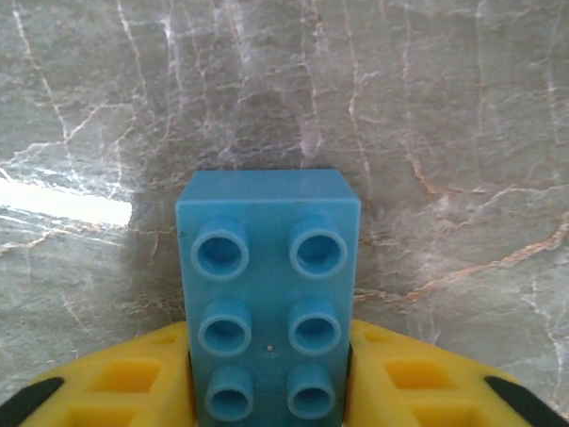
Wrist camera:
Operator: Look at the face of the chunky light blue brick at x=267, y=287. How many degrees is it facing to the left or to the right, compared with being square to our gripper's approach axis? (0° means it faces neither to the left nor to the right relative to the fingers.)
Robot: 3 degrees to the right
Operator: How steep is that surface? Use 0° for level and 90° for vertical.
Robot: 3 degrees
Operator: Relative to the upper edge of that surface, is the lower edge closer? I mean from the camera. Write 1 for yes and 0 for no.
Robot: 0
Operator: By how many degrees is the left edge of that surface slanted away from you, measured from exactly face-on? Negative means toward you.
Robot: -3
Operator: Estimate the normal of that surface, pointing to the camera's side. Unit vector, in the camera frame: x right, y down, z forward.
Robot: (0.09, 0.34, -0.94)
